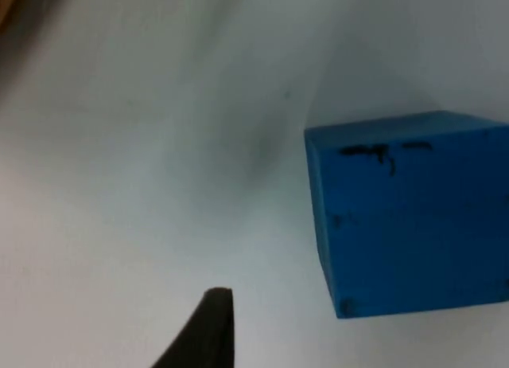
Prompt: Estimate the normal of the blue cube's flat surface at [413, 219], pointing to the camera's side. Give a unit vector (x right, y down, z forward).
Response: x=-0.05, y=0.18, z=-0.98

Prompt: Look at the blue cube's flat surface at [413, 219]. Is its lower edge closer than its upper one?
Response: no

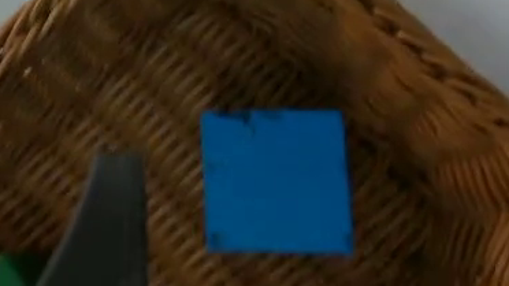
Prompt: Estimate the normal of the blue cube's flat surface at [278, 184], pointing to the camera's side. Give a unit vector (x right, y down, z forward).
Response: x=0.01, y=-0.04, z=-1.00

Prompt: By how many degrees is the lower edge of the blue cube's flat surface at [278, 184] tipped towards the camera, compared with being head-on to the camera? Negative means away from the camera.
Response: 0

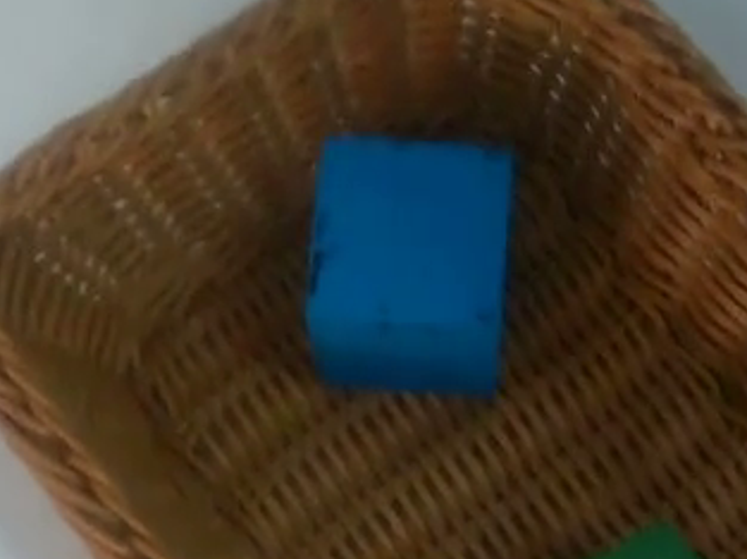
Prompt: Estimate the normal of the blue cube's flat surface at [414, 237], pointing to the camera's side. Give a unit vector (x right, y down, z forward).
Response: x=-0.05, y=-0.39, z=-0.92

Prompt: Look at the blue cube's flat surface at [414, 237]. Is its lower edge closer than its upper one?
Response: yes

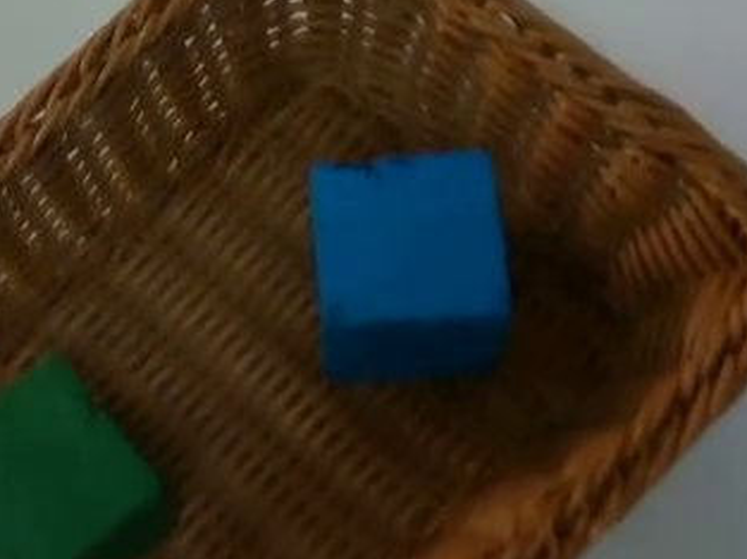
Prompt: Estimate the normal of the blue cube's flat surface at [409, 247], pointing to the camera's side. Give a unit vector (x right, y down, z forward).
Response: x=0.02, y=-0.37, z=-0.93

